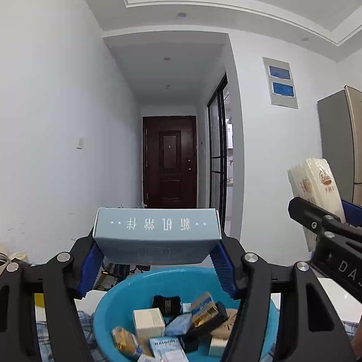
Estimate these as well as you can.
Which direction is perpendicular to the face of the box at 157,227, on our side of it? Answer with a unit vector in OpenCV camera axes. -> x=0.11, y=-0.61, z=-0.78
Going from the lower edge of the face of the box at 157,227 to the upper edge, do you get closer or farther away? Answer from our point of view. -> farther away
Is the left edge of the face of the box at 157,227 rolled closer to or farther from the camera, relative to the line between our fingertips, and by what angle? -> 0°
